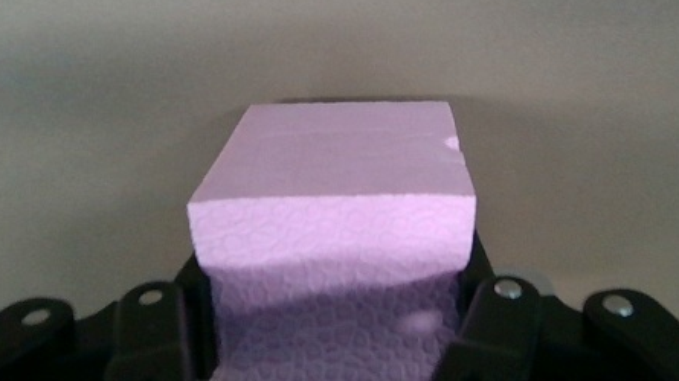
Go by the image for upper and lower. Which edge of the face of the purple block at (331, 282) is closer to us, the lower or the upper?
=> Upper
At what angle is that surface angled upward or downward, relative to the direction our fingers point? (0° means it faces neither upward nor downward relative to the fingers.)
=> Down by 4°
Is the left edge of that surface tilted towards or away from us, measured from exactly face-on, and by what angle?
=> Away by 4°
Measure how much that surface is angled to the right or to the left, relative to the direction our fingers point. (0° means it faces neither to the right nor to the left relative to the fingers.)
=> 0°
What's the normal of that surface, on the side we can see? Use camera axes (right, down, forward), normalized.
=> [-0.05, 0.45, -0.89]
